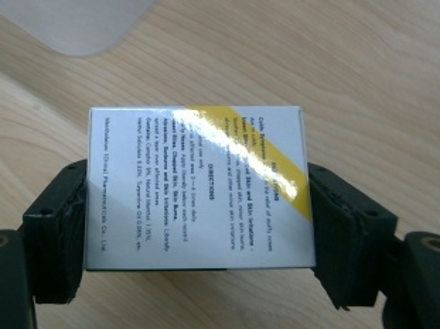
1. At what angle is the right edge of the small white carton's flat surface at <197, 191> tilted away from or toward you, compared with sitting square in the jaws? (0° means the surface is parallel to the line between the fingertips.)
Toward by 1°.
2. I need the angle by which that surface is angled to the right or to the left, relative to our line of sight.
Right by 6°.
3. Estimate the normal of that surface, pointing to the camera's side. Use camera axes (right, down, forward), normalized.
[0.17, -0.21, -0.96]
